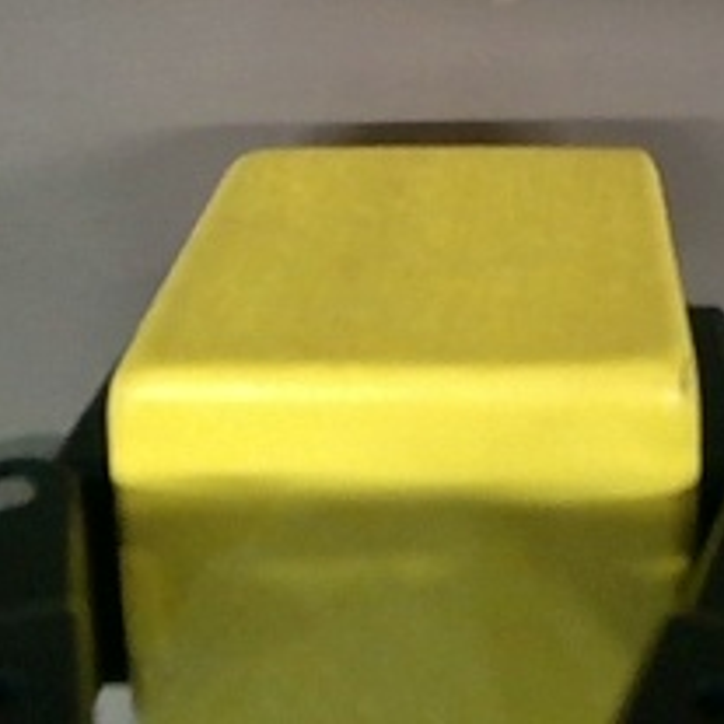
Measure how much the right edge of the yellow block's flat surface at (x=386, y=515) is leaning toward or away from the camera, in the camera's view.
toward the camera by 7 degrees
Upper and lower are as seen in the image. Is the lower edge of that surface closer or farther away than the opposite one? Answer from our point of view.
farther away
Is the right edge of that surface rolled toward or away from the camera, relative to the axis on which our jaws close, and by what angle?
toward the camera by 1 degree
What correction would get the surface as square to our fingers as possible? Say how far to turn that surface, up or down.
turn it up by 2 degrees
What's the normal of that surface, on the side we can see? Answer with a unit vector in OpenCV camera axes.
x=-0.13, y=0.47, z=-0.87
